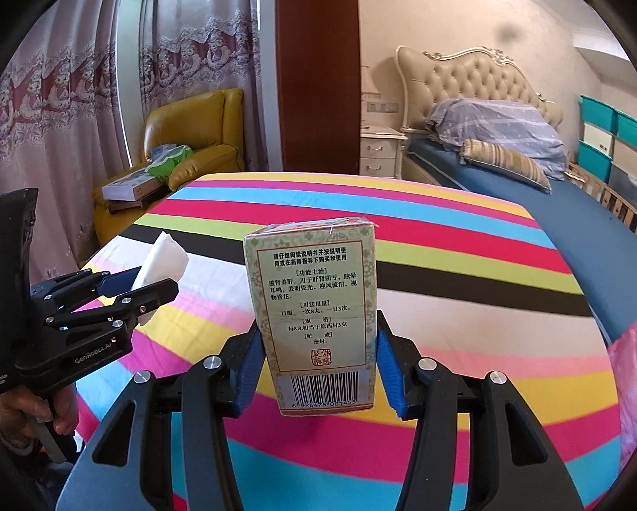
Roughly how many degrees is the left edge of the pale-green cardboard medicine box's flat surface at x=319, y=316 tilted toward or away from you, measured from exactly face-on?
0°
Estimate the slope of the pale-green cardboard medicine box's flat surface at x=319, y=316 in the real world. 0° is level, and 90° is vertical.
65°
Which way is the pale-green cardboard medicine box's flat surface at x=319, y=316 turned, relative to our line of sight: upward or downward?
Downward
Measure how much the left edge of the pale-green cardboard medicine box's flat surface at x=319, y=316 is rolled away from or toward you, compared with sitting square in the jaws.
1° toward me
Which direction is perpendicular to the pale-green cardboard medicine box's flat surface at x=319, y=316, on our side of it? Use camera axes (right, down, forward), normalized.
x=0.00, y=0.20, z=-0.98
